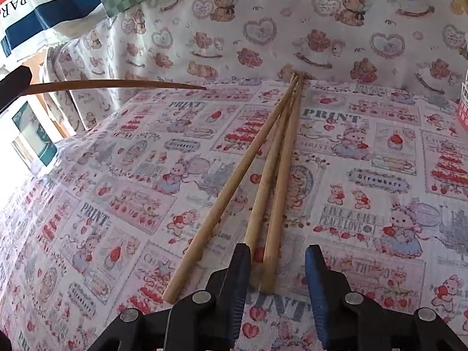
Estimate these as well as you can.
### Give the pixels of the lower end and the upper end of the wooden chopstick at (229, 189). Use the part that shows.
(167, 302) and (298, 79)

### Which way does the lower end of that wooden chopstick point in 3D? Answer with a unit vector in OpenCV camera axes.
x=-0.45, y=0.74, z=-0.50

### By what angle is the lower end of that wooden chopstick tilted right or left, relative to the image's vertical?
left by 31°

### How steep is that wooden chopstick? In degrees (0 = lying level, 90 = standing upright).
1°

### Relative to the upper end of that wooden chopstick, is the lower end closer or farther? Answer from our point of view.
closer

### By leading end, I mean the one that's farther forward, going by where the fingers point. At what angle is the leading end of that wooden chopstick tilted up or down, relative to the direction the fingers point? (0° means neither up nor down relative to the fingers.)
up by 41°

